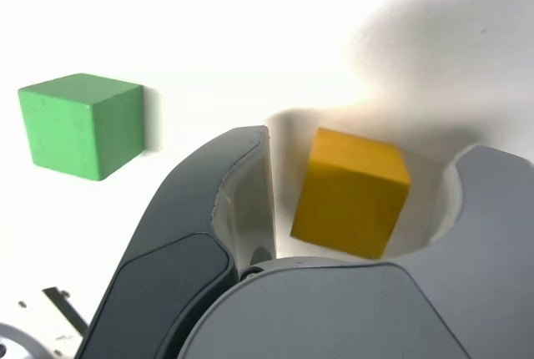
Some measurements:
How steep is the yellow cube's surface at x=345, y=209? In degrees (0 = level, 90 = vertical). 5 deg.
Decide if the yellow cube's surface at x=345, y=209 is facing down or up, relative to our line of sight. Down.
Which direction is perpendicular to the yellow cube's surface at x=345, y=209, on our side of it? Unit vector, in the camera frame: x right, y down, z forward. x=-0.22, y=0.41, z=-0.89
